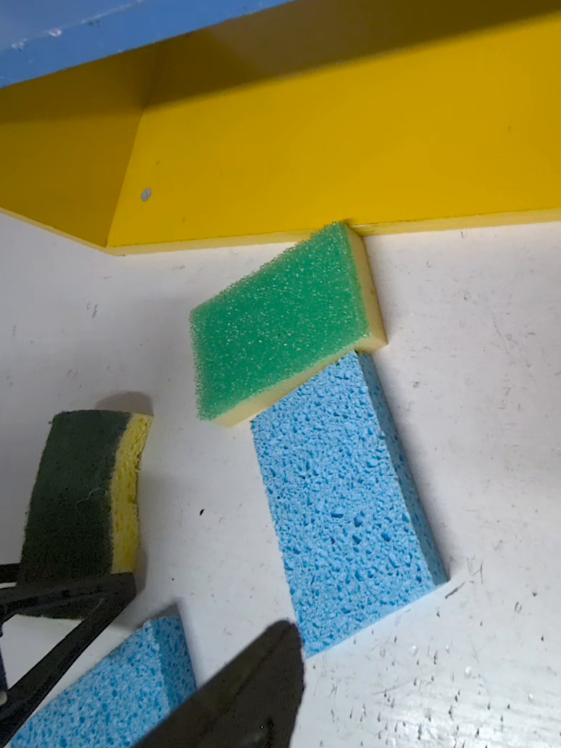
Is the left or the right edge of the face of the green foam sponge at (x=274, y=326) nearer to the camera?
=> the right edge
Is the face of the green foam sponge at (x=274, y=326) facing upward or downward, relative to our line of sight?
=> upward
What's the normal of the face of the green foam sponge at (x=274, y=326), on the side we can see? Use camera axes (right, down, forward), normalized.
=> x=-0.72, y=-0.19, z=-0.67
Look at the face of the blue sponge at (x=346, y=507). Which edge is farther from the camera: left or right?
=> the left edge
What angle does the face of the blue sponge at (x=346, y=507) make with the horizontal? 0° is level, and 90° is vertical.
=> 0°
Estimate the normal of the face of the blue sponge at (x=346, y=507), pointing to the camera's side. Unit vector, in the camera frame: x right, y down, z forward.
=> x=-0.72, y=-0.21, z=-0.66
